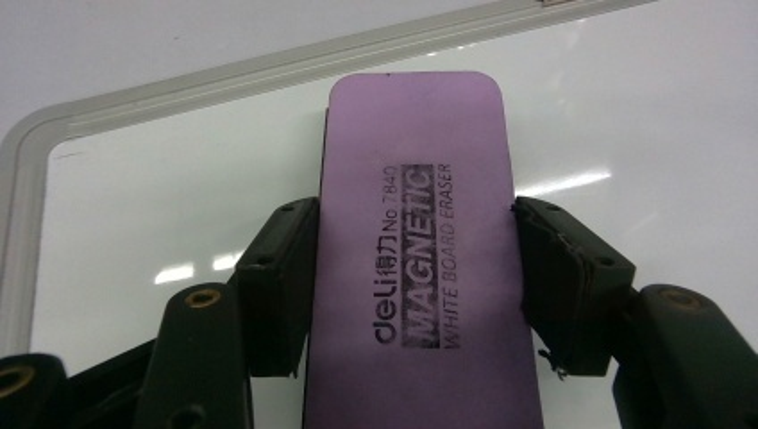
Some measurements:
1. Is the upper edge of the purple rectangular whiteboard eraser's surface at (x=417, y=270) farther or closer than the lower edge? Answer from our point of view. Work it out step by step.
Normal (right, down, forward): [-0.01, -0.38, -0.93]
Result: Farther.
